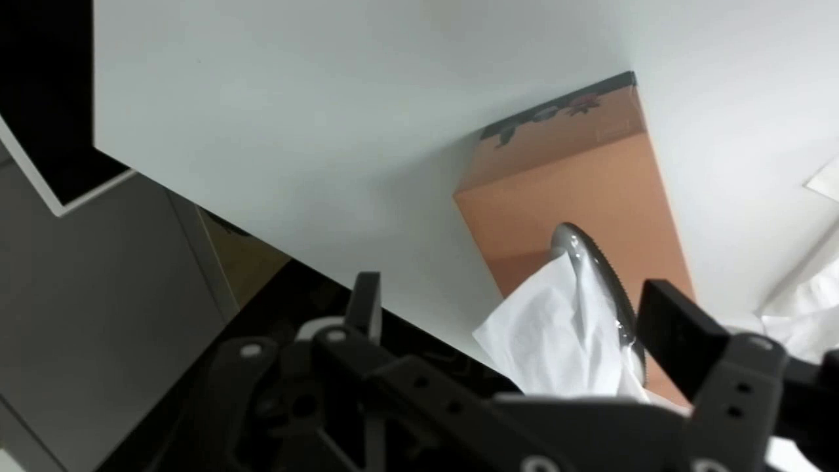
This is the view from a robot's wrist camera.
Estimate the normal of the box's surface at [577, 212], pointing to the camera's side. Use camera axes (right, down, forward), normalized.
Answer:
[-0.27, 0.52, -0.81]
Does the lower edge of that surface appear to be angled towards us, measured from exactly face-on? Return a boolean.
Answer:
false
